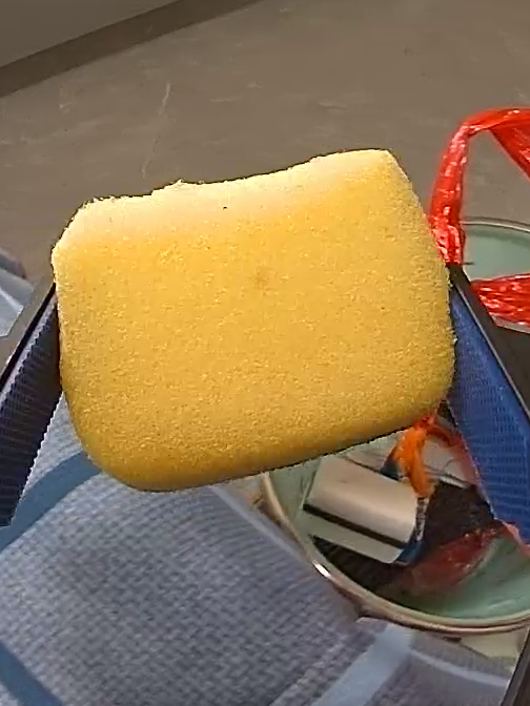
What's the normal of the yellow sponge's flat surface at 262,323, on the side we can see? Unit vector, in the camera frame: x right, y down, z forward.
x=0.04, y=-0.24, z=-0.97
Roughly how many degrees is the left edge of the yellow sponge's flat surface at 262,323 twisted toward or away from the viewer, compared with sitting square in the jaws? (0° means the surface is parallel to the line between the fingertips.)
0°
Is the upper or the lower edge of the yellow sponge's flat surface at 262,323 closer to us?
lower
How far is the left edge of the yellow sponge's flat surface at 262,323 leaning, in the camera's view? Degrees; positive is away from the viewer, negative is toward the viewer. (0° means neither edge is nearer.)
-2
